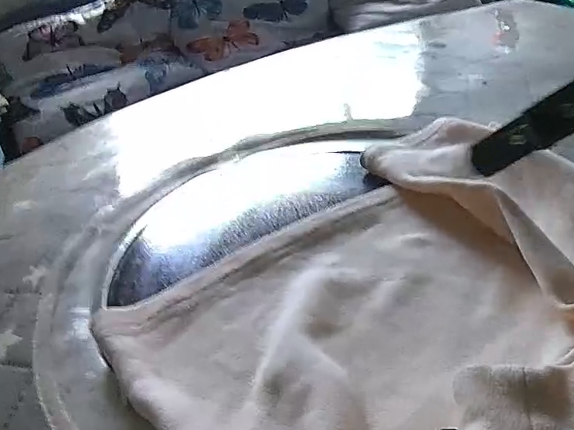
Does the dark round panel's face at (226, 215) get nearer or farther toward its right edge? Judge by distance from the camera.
Nearer

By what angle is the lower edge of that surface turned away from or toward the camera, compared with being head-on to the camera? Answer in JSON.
{"direction": "toward", "degrees": 59}

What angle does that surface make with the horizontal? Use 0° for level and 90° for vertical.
1 degree

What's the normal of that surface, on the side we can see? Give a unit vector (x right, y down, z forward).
(-0.15, -0.84, -0.52)

